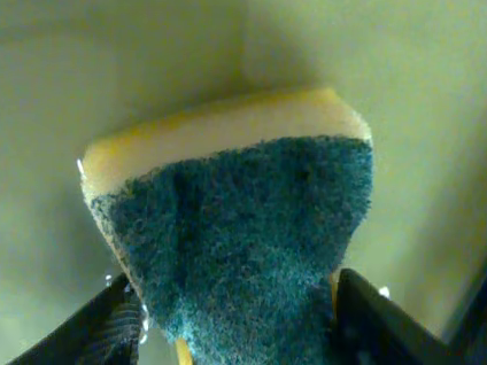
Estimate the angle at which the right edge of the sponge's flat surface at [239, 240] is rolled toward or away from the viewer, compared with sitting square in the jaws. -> 8° away
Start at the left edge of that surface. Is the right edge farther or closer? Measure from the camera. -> farther
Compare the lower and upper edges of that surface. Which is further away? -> lower
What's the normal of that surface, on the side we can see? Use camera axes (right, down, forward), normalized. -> [0.14, 0.37, -0.92]
